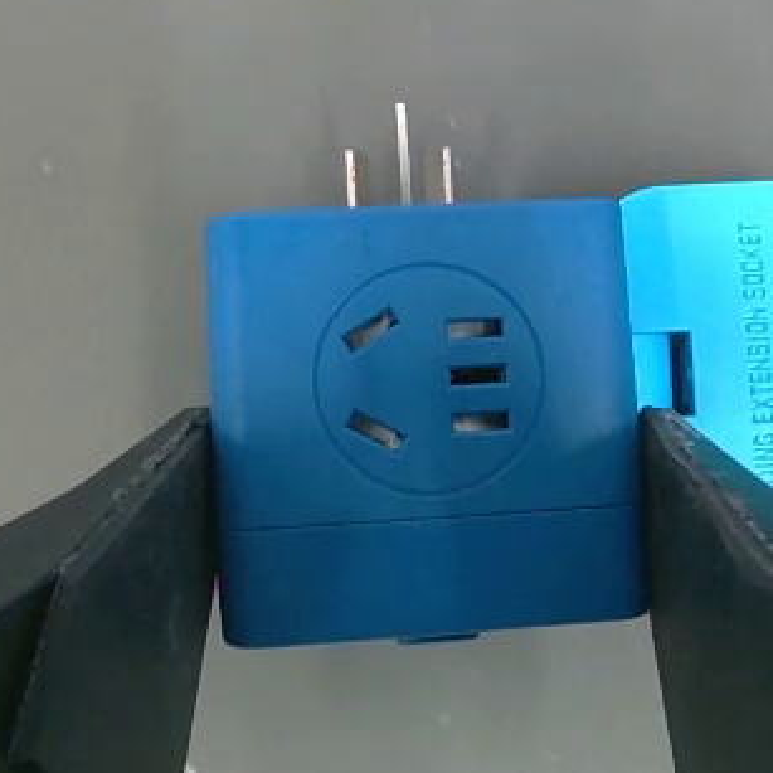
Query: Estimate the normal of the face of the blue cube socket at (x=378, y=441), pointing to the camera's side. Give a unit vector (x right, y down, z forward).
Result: x=0.02, y=-0.01, z=-1.00
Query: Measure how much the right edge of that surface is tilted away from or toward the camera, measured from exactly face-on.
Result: Away by 1°.
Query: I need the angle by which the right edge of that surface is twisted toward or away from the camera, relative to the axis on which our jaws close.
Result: Away by 4°.
